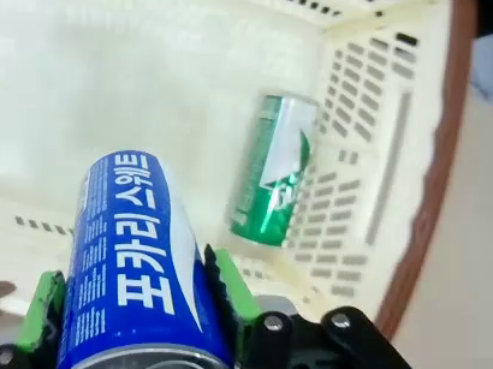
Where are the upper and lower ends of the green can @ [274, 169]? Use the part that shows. [291, 94] and [254, 242]
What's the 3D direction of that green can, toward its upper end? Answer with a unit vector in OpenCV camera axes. x=0.25, y=-0.97, z=-0.06
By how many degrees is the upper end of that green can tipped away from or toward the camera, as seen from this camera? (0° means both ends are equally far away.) Toward the camera by 1°.
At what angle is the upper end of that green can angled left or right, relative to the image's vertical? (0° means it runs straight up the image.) Right by 14°.
